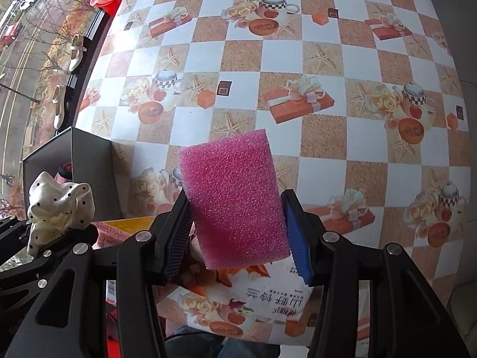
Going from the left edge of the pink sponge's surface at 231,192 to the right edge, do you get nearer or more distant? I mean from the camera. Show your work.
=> Normal (right, down, forward): (-0.14, 0.15, -0.98)
Result: Nearer
